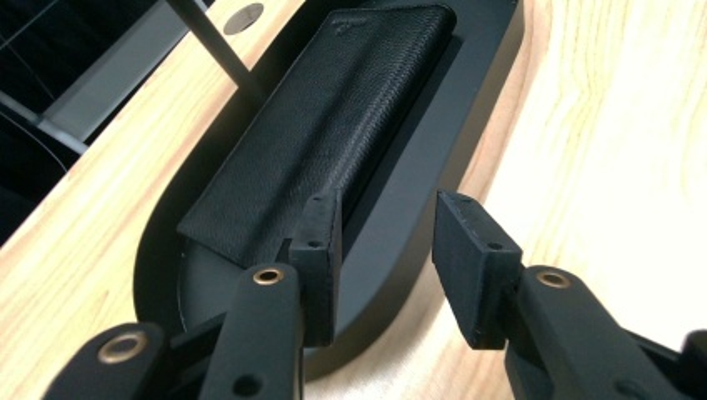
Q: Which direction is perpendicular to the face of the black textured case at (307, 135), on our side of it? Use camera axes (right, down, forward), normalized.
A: (-0.37, -0.51, -0.78)
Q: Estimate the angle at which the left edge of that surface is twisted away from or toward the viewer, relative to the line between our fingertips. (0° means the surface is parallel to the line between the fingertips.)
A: away from the viewer by 22°
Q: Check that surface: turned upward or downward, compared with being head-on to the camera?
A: upward
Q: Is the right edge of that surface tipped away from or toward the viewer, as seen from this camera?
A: toward the viewer
